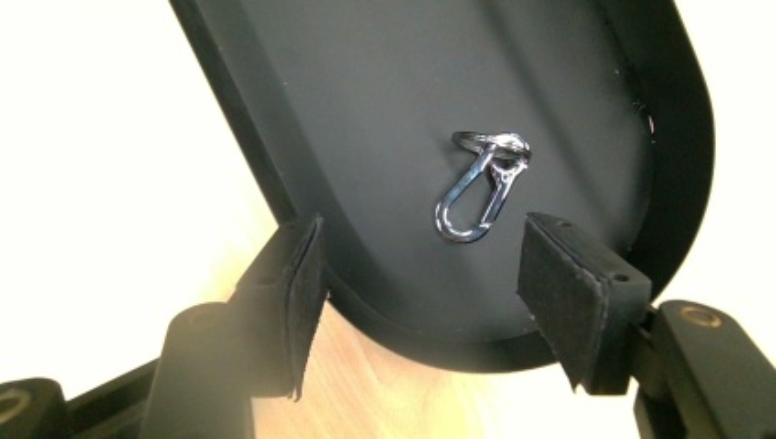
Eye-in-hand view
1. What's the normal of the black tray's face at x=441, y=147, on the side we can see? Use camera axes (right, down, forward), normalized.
[0.00, 0.03, -1.00]
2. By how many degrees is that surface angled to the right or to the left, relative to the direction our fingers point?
0°
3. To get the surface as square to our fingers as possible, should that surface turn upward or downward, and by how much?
turn it 16° down
